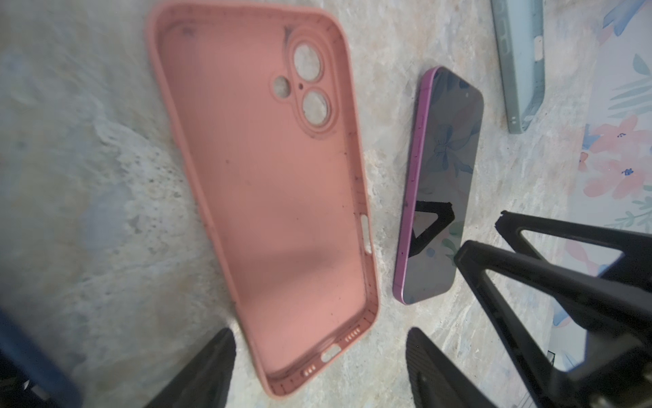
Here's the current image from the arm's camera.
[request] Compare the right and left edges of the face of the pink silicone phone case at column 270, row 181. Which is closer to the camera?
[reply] left
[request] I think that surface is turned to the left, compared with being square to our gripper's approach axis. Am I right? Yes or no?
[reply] no
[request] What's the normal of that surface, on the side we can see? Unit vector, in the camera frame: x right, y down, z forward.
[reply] [0.57, 0.11, -0.81]
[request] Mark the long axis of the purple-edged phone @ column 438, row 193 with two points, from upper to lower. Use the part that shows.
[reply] column 459, row 64 and column 419, row 308
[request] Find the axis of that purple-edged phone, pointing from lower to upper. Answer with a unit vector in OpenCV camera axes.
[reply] [0.11, -0.99, -0.11]
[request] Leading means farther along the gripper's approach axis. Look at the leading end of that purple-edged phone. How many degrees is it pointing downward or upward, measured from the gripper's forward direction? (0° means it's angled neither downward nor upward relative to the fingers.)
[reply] 71 degrees up
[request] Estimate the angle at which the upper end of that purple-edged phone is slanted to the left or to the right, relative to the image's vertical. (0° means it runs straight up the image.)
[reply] 9 degrees right
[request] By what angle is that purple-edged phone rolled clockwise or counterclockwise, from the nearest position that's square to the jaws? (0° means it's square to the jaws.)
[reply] 6 degrees CW
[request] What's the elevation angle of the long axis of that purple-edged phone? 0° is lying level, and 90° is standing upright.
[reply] 2 degrees
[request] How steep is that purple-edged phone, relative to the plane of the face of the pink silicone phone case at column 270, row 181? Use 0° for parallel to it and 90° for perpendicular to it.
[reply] 2 degrees
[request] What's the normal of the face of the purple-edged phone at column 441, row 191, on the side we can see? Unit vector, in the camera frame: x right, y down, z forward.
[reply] [0.58, 0.15, -0.80]
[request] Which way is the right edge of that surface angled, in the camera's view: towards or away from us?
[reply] away
